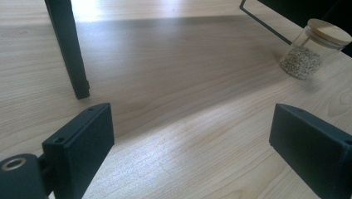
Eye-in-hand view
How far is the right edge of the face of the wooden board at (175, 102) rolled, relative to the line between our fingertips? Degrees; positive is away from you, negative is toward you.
12
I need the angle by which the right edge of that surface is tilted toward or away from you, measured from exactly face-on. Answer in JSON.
{"direction": "away", "degrees": 15}
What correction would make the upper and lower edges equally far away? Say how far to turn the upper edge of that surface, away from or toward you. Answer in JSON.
{"turn": "toward", "degrees": 42}
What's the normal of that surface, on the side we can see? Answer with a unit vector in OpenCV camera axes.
(0.20, -0.66, -0.72)
